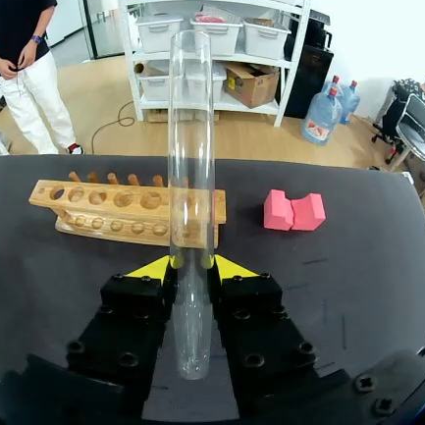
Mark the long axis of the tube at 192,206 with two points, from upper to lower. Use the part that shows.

194,30 and 193,379

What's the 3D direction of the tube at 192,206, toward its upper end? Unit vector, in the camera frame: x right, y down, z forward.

x=0.01, y=-0.99, z=-0.10

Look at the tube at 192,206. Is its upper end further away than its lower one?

no

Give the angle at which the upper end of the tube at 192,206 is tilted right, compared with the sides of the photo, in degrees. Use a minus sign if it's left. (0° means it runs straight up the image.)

0

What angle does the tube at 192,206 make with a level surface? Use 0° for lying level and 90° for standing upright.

34°

